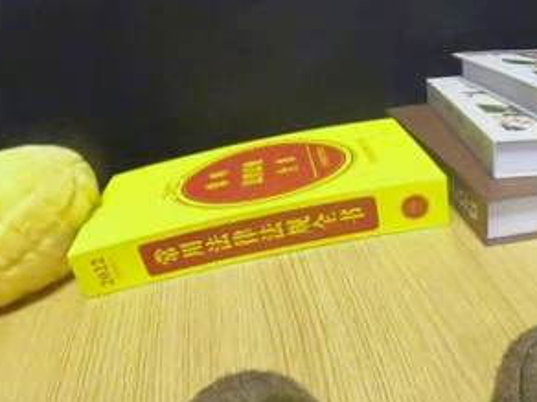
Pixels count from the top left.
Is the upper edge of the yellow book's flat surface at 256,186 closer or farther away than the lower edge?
farther away

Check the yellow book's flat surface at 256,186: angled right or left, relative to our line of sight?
left

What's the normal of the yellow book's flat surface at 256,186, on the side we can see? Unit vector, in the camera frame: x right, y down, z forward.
(-0.22, -0.89, -0.39)

